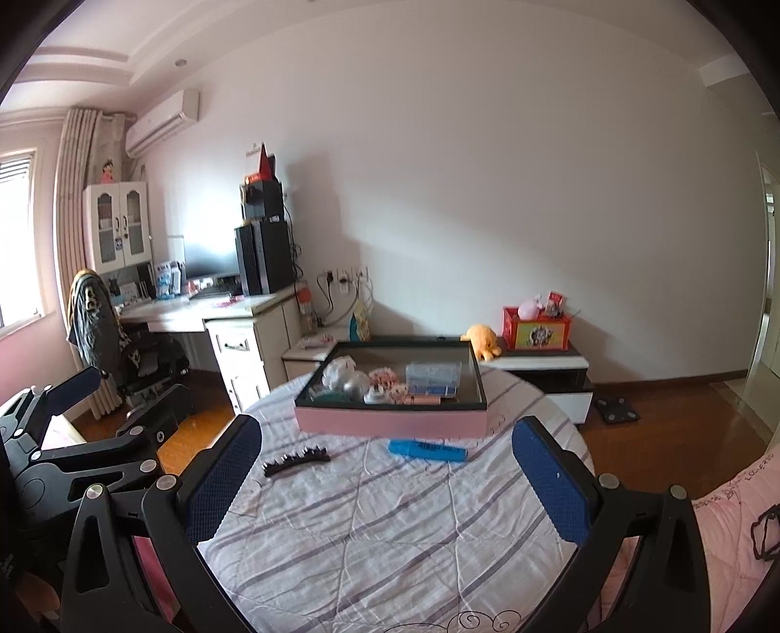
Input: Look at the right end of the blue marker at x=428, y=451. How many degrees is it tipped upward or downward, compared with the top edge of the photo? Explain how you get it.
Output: Ends: right x=468, y=456; left x=387, y=445
Result: Down by 8 deg
